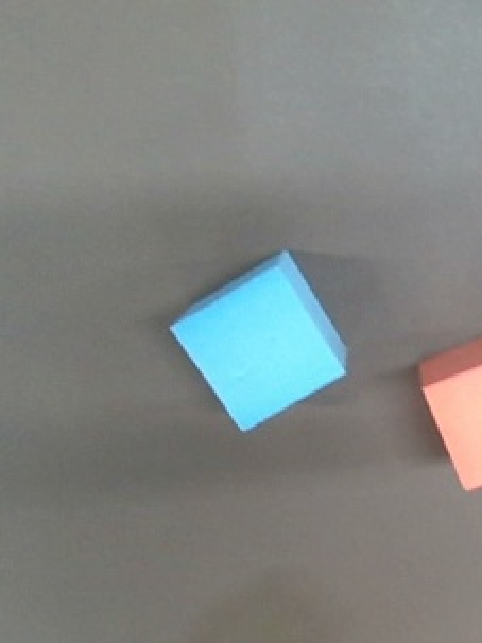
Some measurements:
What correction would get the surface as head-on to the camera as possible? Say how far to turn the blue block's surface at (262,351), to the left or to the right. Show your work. Normal (right, down, forward): (-0.15, 0.18, -0.97)
Result: Turn it to the right by 7°
